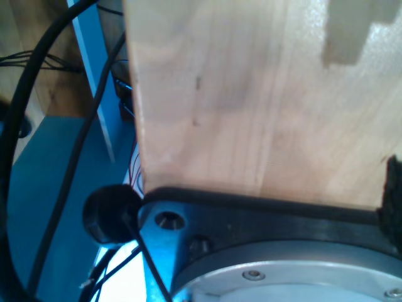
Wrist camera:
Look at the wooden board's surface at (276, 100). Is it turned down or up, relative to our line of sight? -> down
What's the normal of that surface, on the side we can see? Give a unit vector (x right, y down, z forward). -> [-0.11, 0.69, -0.71]
